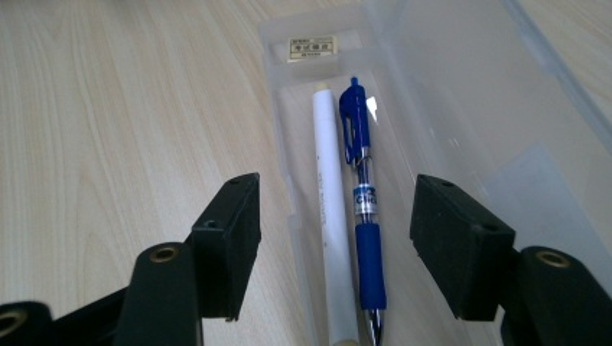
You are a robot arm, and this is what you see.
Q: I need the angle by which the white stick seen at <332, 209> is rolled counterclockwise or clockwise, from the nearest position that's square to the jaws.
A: counterclockwise by 4°
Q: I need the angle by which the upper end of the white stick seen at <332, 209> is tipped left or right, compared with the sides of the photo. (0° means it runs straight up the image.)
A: left by 5°
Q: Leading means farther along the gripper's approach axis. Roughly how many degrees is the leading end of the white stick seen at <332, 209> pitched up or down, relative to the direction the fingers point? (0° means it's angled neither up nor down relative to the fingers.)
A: up by 47°
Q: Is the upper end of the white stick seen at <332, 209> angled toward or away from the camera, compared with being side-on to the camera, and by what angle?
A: away by 22°
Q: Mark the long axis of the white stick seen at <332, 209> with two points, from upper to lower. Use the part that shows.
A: <320, 84> and <345, 345>
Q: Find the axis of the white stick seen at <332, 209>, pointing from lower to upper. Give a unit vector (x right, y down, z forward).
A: (-0.05, -0.90, 0.43)
